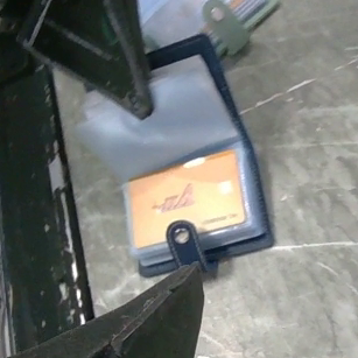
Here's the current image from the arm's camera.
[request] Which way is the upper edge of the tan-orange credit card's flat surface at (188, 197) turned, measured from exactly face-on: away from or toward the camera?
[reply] away from the camera
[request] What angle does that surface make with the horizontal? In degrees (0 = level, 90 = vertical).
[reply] 7°
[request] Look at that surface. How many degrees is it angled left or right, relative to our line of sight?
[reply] left by 28°
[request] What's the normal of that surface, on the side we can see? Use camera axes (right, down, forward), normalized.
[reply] (-0.47, -0.28, -0.84)
